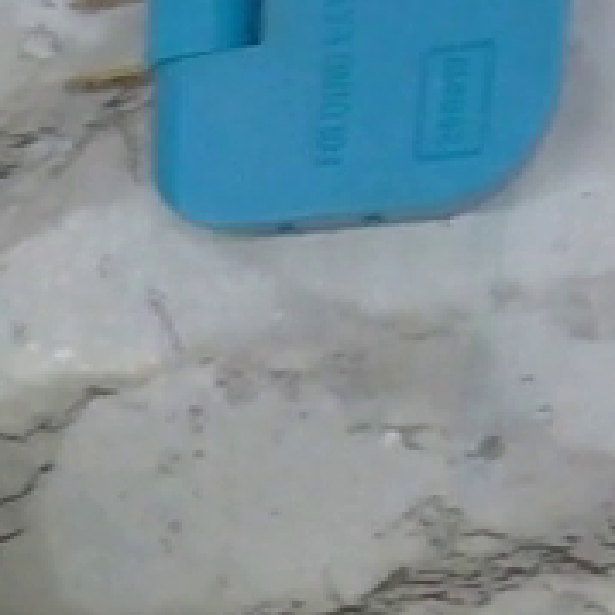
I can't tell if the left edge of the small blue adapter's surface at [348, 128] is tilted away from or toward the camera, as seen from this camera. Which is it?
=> Away.
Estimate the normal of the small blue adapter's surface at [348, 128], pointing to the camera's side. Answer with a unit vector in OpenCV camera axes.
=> x=-0.20, y=-0.02, z=-0.98
